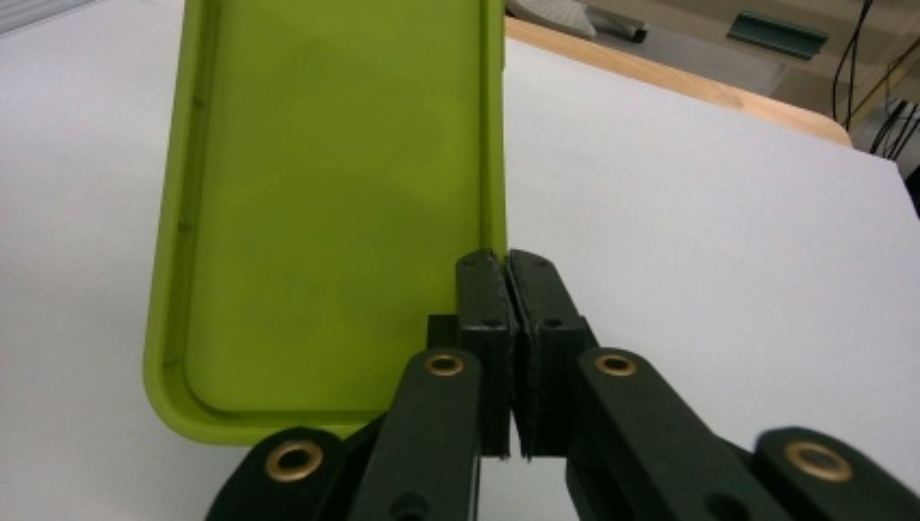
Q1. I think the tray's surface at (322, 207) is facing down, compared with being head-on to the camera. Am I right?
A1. No.

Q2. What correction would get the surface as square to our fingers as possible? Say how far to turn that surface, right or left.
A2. Turn it 3 deg left.

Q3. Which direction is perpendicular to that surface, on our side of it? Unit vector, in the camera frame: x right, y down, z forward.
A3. (0.06, -0.10, -0.99)

